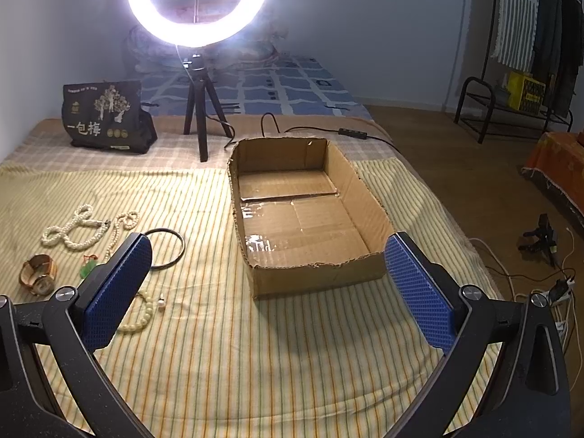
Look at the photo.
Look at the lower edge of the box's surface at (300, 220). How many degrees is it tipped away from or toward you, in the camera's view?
46 deg toward me
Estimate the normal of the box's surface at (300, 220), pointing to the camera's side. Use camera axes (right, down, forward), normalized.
x=0.07, y=-0.73, z=-0.68
